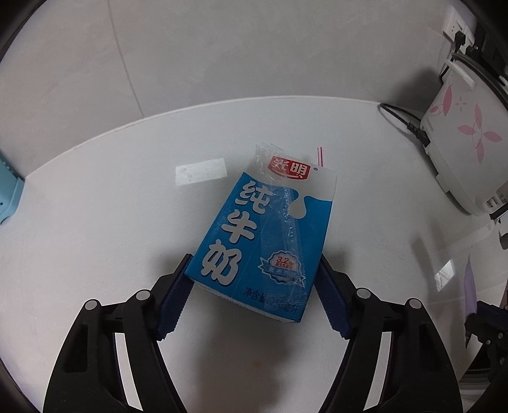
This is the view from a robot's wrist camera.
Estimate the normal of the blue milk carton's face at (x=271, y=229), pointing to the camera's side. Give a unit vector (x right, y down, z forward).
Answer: x=0.09, y=-0.51, z=-0.85
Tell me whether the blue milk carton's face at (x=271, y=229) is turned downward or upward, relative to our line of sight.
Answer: up
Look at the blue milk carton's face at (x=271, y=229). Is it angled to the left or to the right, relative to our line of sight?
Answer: right
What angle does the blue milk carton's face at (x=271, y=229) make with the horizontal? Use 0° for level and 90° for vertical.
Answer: 5 degrees
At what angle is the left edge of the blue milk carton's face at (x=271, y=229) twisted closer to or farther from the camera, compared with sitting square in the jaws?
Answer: 4 degrees closer
